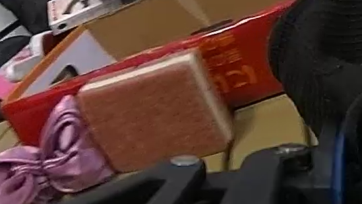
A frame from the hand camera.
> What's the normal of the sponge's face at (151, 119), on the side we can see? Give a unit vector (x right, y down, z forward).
(-0.30, 0.47, -0.83)
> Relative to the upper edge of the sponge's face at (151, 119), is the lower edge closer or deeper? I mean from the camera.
Deeper
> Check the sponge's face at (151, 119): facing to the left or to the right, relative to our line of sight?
Left
